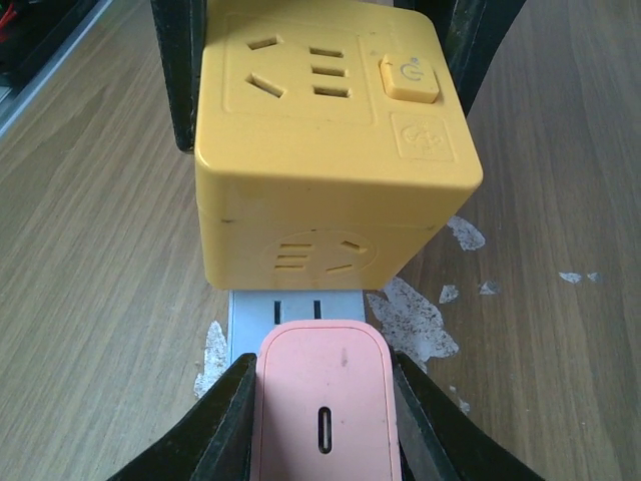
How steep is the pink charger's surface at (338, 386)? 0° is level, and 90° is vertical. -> 5 degrees
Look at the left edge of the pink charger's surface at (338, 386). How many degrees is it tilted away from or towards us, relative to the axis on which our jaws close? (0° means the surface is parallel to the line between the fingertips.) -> 0 degrees
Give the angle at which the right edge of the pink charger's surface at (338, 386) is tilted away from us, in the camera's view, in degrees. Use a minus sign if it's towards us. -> 2
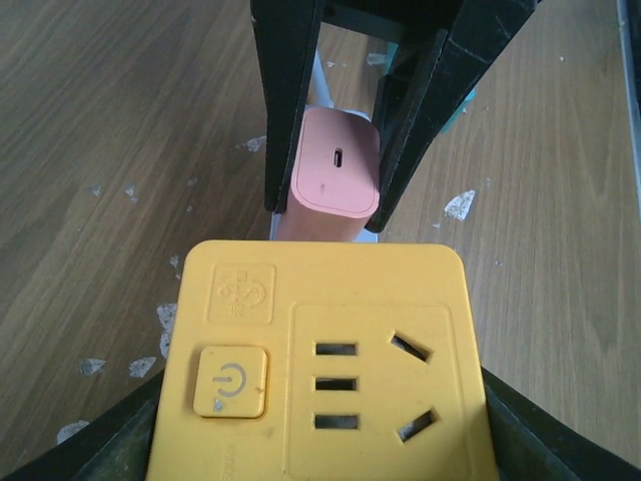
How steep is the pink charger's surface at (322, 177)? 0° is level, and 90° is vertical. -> 4 degrees
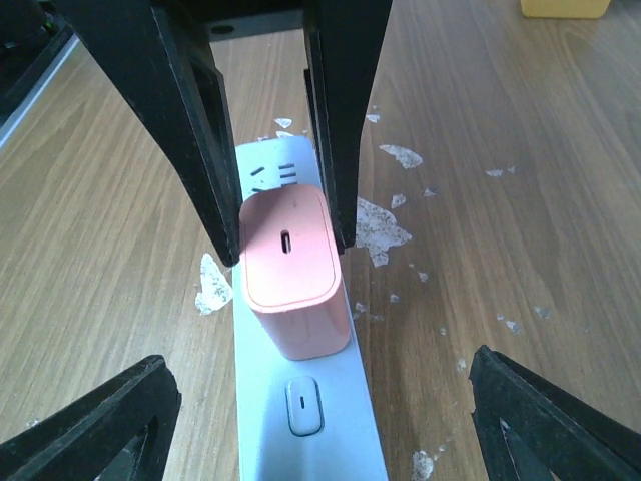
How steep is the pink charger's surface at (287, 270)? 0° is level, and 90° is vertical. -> 5 degrees
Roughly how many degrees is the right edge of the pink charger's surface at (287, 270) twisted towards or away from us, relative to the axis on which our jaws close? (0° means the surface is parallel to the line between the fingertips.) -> towards by 7 degrees
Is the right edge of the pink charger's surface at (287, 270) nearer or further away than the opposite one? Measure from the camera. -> nearer
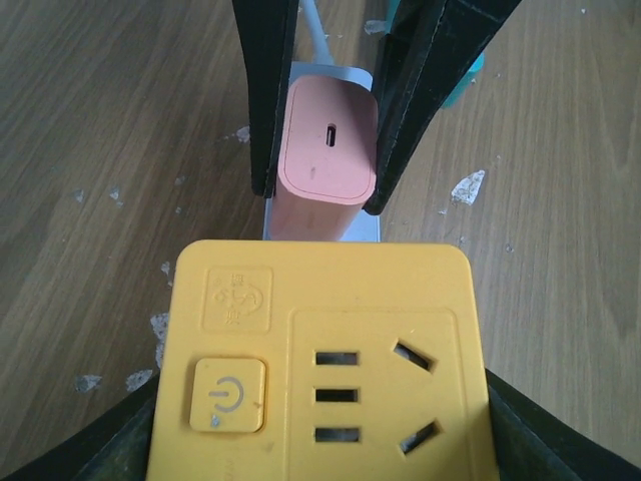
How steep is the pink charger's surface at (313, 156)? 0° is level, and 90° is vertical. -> 2 degrees
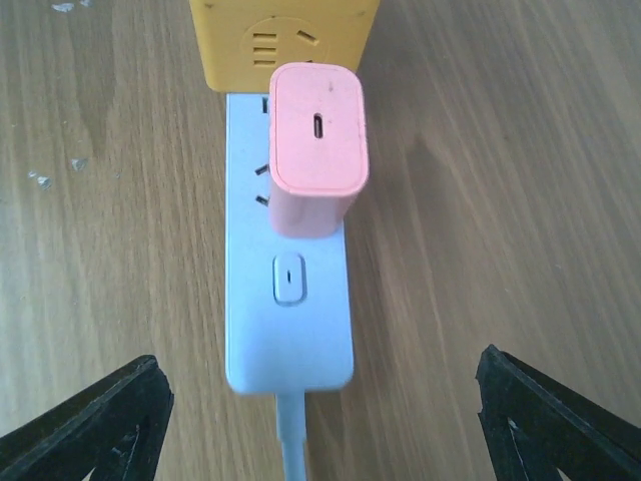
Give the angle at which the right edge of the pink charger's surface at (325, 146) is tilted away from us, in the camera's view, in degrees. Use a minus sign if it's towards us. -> 7
